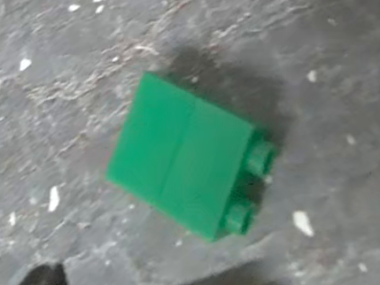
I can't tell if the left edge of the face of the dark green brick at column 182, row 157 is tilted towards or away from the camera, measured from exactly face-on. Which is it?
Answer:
Away.
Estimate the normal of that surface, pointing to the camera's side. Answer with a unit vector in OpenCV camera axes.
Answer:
[-0.43, 0.02, -0.90]
